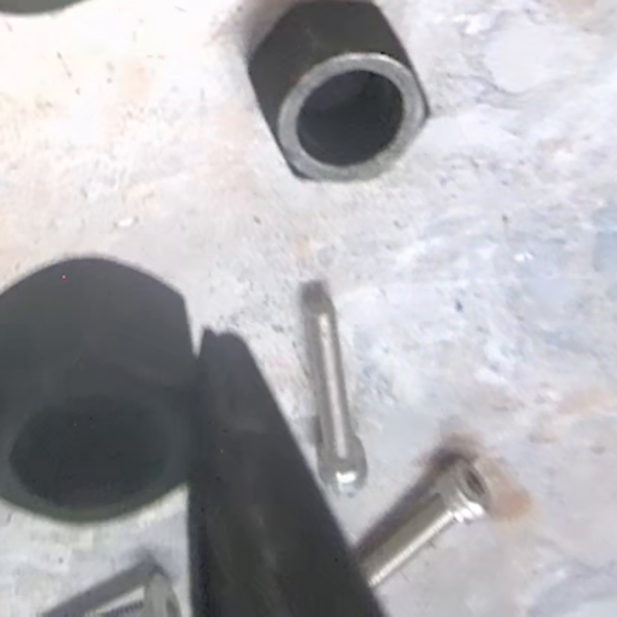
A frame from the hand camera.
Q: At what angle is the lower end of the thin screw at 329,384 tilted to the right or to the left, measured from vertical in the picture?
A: right by 8 degrees
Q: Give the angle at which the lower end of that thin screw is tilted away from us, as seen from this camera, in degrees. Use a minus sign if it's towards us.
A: 52
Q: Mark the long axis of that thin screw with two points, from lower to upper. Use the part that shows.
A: 344,495 and 316,282
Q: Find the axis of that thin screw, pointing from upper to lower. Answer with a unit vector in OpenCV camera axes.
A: (0.08, 0.67, 0.74)
